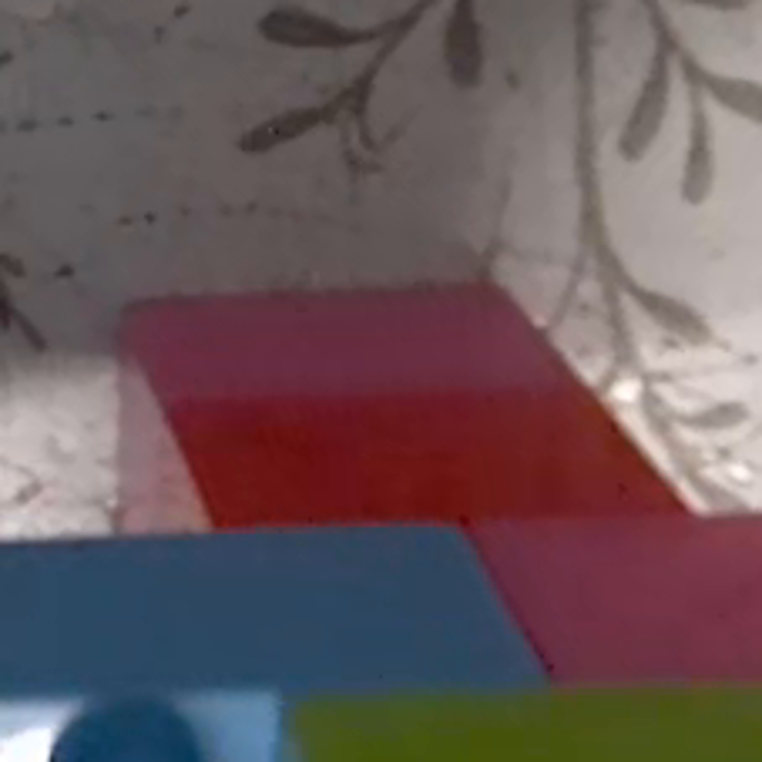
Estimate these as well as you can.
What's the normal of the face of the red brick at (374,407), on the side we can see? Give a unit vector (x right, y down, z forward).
x=0.04, y=-0.92, z=-0.39
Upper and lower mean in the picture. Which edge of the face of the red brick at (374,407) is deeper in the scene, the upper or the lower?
The upper edge
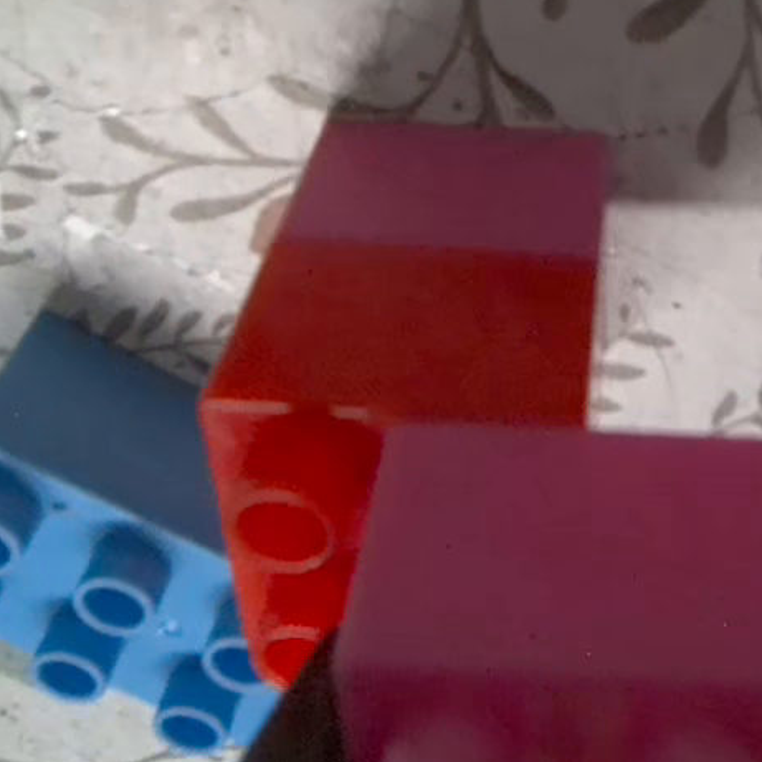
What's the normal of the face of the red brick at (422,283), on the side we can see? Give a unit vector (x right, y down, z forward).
x=-0.07, y=-0.61, z=-0.79
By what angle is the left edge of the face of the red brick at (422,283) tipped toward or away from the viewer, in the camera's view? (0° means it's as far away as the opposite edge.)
Away from the viewer by 4°
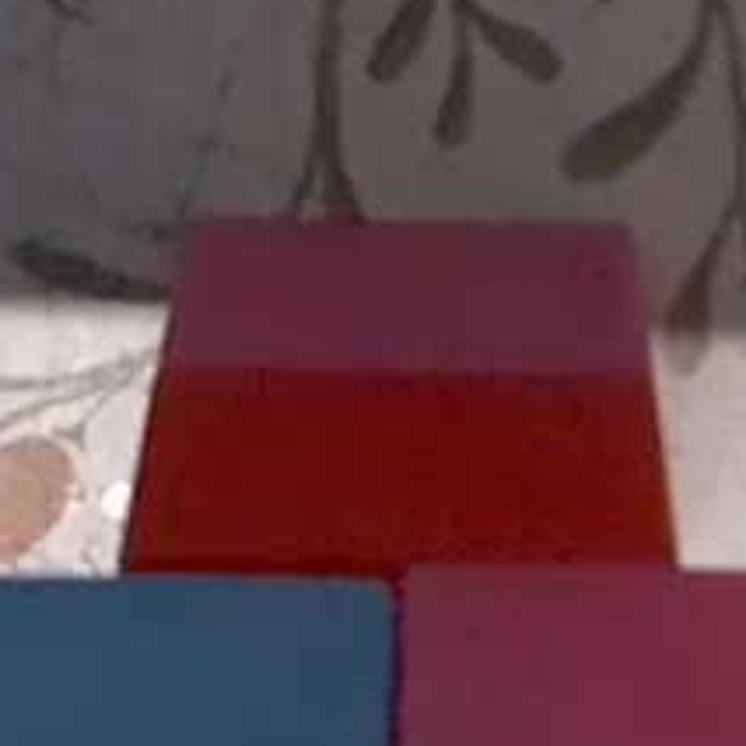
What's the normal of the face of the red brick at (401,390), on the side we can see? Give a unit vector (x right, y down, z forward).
x=-0.04, y=-0.85, z=-0.53
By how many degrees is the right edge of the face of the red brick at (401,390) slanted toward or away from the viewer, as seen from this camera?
Toward the viewer by 3°
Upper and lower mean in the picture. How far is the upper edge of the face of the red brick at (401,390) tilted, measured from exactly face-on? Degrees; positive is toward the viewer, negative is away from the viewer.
-57
